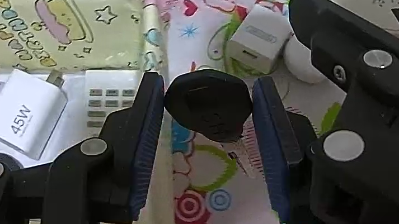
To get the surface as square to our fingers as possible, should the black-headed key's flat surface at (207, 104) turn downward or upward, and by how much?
Turn it down by 26 deg
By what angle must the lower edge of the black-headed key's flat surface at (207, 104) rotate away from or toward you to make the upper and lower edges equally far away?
Turn it toward me by 8 deg
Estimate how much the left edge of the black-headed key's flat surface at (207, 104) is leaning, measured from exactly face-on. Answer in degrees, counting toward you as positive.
5
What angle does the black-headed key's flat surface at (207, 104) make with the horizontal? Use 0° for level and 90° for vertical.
33 deg
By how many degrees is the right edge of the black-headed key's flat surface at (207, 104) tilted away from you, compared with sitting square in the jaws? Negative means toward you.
3
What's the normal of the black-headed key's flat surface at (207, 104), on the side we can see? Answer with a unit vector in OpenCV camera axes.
x=0.06, y=0.16, z=-0.99
